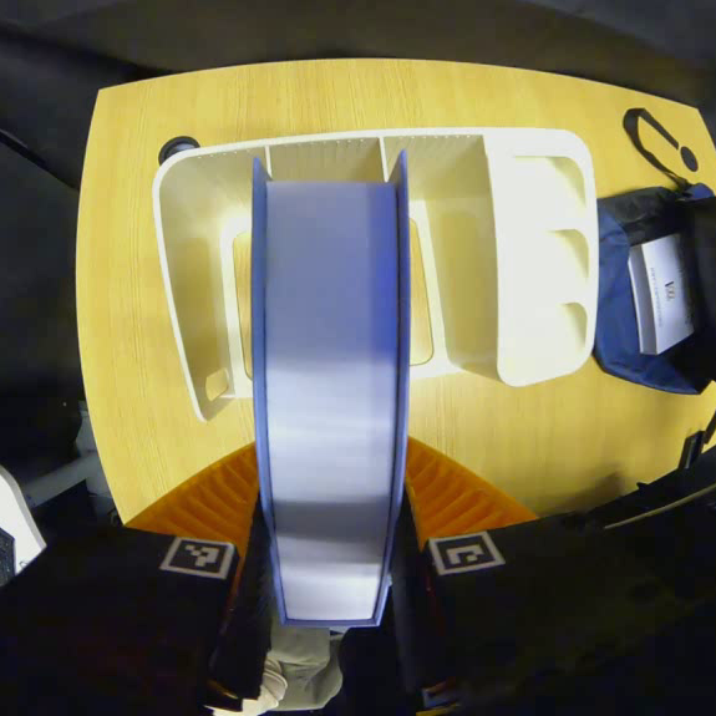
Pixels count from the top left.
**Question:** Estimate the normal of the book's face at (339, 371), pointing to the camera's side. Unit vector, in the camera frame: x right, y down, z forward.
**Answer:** (0.06, 0.15, -0.99)

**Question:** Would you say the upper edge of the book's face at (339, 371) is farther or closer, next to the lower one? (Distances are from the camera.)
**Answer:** closer

